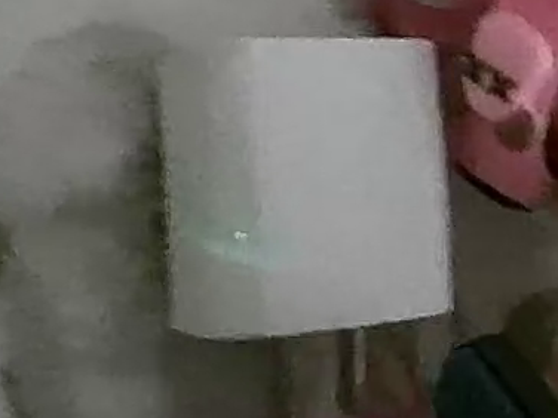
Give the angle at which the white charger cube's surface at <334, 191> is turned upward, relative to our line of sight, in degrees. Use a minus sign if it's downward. 3
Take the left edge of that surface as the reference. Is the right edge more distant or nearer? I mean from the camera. more distant
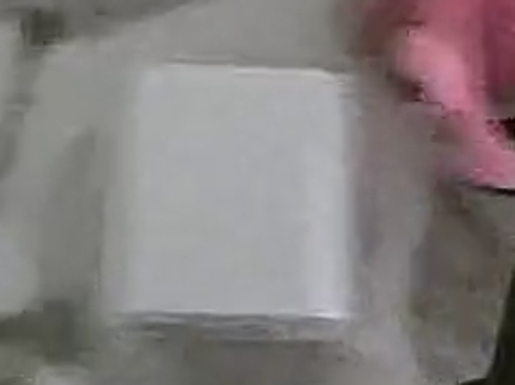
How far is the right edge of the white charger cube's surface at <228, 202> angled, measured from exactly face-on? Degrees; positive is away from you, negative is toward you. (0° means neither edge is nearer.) -6
